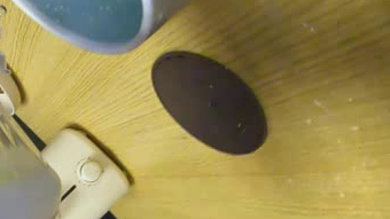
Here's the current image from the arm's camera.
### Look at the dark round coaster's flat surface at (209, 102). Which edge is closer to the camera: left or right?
the right edge

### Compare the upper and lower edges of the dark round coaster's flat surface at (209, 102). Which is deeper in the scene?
the lower edge

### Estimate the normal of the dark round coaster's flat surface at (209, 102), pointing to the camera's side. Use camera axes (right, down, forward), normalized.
[-0.56, 0.62, -0.55]

